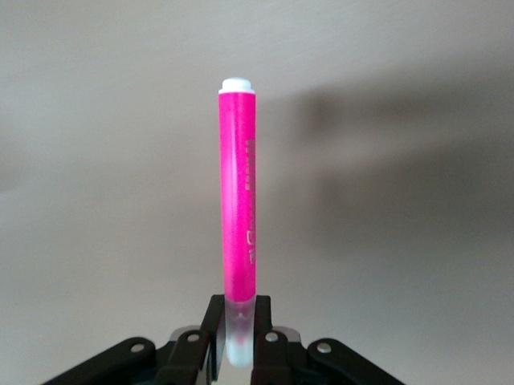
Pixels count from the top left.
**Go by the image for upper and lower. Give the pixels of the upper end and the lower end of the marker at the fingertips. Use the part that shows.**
(238, 78) and (239, 367)

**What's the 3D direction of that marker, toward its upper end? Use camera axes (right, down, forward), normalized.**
x=0.01, y=-0.98, z=-0.18

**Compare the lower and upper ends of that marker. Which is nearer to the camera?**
The upper end

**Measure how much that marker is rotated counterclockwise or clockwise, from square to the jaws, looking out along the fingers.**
Clockwise by 2°

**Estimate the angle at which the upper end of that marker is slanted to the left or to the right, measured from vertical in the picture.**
0°

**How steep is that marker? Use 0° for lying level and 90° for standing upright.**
15°

